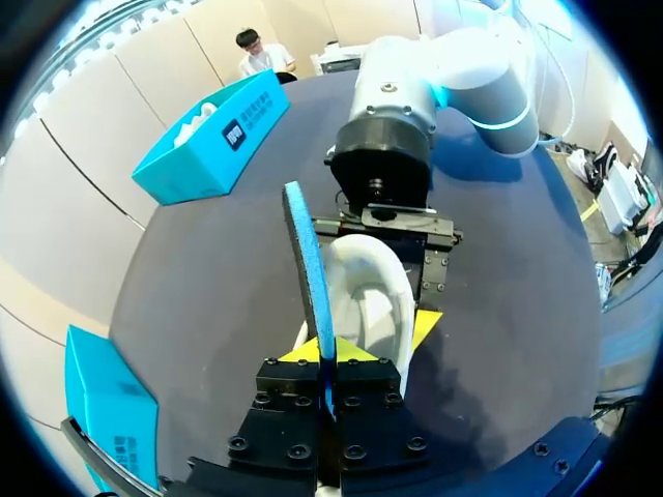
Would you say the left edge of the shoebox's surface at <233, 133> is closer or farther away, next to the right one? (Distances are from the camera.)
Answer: Closer.
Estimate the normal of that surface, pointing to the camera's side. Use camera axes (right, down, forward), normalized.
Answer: x=0.94, y=0.07, z=-0.34
